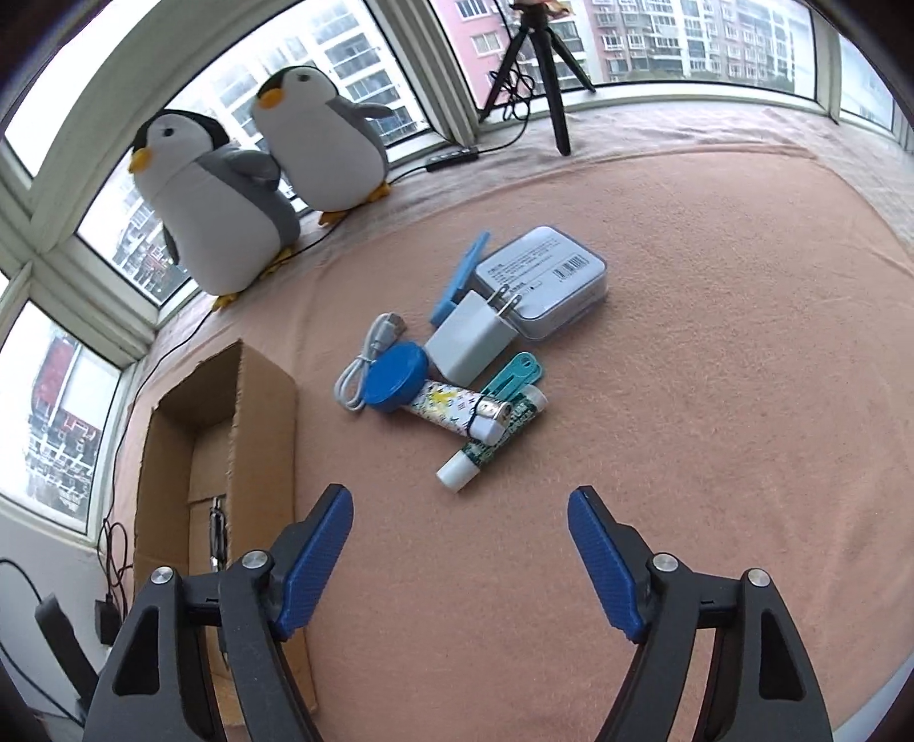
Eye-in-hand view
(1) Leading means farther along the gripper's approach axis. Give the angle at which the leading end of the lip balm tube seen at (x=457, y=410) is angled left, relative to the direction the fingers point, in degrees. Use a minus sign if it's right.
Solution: 41
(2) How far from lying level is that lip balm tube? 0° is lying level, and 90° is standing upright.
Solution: 17°
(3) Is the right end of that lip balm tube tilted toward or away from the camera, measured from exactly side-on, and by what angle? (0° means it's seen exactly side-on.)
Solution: 47° toward
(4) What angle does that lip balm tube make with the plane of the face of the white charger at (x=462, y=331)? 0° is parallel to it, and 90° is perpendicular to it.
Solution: 8°
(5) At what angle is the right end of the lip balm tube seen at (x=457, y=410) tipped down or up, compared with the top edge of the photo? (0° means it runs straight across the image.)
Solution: 21° down
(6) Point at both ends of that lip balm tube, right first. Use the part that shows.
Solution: (x=505, y=428) and (x=408, y=391)
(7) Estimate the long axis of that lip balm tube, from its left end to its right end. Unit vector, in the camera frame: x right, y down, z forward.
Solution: x=0.66, y=0.17, z=-0.73
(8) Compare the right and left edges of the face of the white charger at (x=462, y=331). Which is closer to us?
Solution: right
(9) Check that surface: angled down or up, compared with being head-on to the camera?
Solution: up
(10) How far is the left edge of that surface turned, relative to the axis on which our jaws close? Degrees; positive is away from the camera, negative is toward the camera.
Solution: 36
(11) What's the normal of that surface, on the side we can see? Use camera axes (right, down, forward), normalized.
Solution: x=-0.58, y=-0.25, z=-0.77
